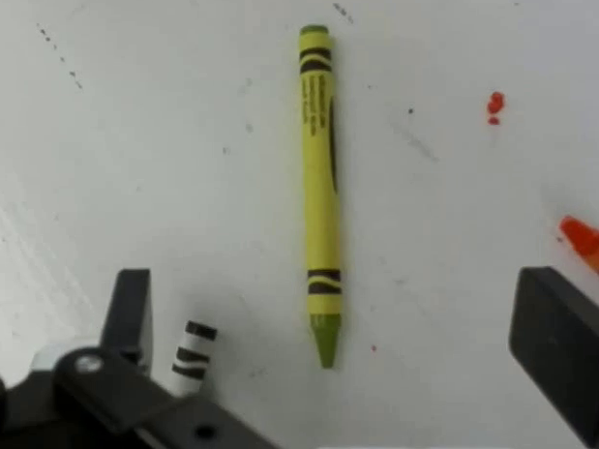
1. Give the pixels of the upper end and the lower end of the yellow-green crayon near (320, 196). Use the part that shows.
(315, 25) and (326, 368)
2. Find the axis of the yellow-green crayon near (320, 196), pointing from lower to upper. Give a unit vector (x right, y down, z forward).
(-0.03, -0.99, 0.12)
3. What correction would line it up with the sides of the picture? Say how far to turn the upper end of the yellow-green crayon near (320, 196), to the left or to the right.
Turn it right by 2°
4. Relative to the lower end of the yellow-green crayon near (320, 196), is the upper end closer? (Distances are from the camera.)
No
